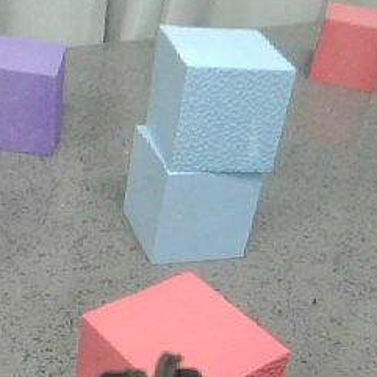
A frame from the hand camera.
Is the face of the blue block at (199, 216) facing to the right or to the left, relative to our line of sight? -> right
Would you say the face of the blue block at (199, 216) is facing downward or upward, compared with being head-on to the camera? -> down
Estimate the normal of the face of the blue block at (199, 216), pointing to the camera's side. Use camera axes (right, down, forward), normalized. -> [0.35, 0.50, -0.79]
